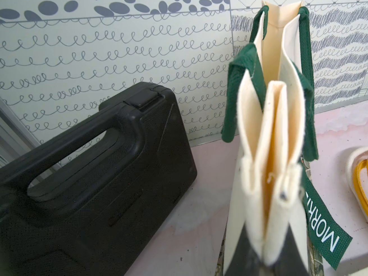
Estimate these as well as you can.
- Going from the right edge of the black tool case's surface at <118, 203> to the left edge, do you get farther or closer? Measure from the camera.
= Closer.
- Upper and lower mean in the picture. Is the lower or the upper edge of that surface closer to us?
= Upper.
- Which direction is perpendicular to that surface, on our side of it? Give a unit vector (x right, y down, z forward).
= (0.75, 0.29, -0.59)
